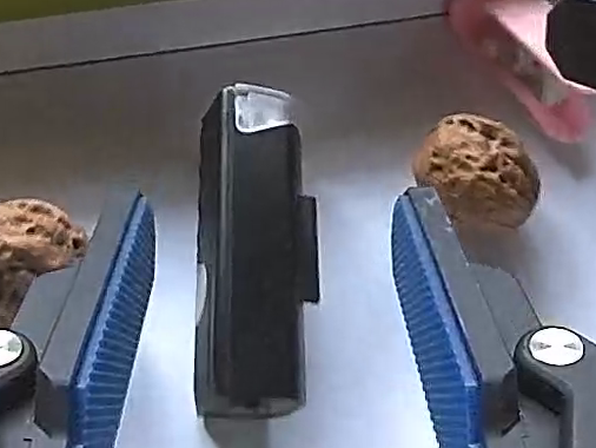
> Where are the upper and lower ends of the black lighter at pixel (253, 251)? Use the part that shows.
(248, 84) and (259, 418)
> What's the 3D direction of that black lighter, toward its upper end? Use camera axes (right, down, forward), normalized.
[-0.06, -0.92, 0.38]
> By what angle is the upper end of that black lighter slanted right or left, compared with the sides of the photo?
2° left
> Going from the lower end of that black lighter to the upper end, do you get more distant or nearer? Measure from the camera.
more distant
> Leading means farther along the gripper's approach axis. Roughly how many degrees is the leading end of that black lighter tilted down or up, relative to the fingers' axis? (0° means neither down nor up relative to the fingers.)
36° up
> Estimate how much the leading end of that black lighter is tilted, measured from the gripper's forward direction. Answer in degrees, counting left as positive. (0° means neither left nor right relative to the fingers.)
3
